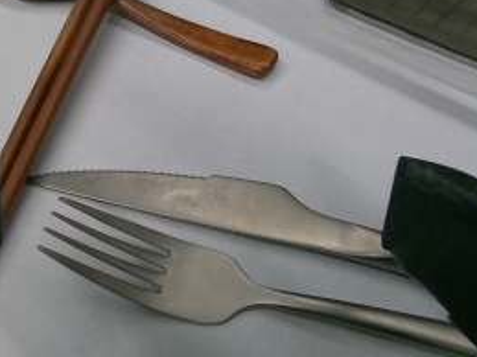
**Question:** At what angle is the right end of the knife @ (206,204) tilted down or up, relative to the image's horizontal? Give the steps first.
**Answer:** Ends: right (408,245); left (31,168)
Result: Down by 12°.

